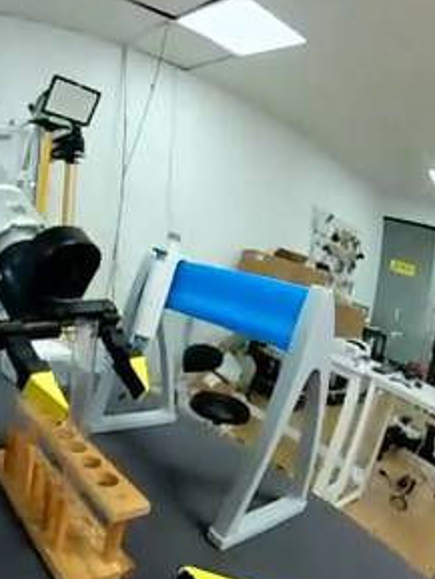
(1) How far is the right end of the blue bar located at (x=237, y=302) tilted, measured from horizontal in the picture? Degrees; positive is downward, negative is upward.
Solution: 19
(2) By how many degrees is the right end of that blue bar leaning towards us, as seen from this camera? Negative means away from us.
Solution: 42
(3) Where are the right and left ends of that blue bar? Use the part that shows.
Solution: (x=300, y=324) and (x=172, y=281)
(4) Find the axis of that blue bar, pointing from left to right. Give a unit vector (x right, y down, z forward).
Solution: x=0.70, y=0.19, z=-0.69
